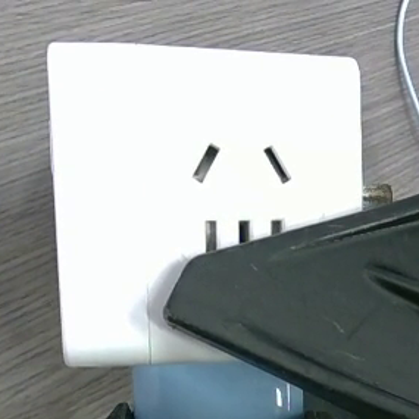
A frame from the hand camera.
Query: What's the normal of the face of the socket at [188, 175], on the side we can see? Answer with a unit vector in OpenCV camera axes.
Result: [0.14, -0.12, -0.98]
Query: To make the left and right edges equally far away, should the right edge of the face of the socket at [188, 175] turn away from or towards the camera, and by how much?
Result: Turn it 6 deg towards the camera.
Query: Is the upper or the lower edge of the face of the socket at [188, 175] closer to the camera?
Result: The lower edge.
